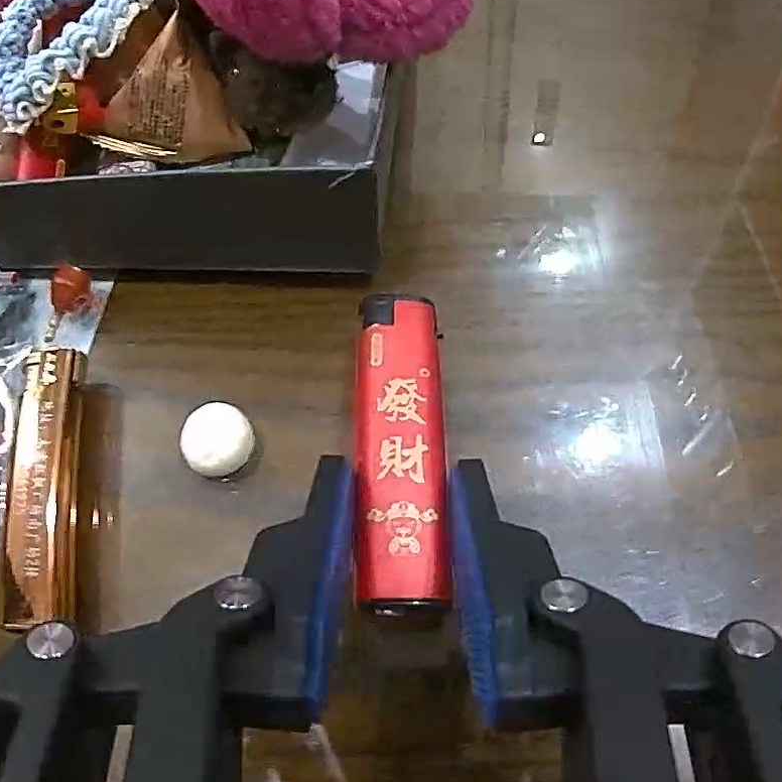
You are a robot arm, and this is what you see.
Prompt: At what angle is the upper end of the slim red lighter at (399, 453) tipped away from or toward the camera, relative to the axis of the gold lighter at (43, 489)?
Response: 2° away from the camera

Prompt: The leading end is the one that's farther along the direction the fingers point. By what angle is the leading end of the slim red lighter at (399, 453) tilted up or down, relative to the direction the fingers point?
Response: 37° up

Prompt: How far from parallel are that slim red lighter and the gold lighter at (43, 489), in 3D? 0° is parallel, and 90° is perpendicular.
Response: 9°

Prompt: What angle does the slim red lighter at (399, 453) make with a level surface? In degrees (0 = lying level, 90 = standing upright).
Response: 2°

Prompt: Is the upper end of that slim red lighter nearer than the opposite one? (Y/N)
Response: N

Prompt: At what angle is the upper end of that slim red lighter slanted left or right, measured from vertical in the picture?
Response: 1° left

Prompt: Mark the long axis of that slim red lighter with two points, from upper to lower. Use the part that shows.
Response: (395, 294) and (403, 612)

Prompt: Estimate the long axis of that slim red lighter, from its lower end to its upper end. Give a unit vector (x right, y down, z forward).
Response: x=-0.02, y=-0.86, z=0.51

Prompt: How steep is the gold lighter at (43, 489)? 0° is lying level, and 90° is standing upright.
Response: 0°

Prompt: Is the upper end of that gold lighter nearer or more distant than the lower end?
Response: more distant

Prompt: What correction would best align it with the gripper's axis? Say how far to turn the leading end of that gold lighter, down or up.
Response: turn it 39° down

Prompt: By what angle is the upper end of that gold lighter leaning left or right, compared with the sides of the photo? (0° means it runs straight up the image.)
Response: 4° right

